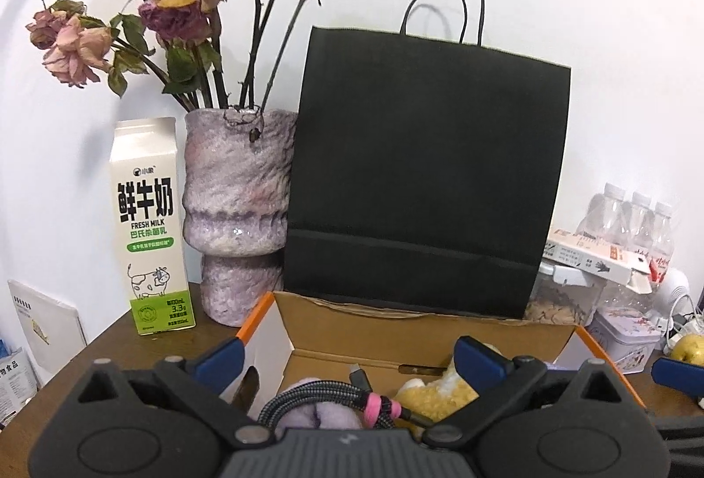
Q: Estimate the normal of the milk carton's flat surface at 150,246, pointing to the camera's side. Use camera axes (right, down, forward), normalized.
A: [0.52, 0.30, -0.80]
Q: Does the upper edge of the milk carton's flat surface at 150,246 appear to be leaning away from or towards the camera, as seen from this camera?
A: towards
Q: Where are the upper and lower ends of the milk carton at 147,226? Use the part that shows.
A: 145,118 and 164,332
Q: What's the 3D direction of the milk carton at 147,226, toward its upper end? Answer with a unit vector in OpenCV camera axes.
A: [0.08, -0.96, -0.28]
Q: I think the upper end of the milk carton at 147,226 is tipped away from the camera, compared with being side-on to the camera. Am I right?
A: nope
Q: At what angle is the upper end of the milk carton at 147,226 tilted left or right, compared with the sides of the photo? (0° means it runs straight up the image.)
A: 5° left
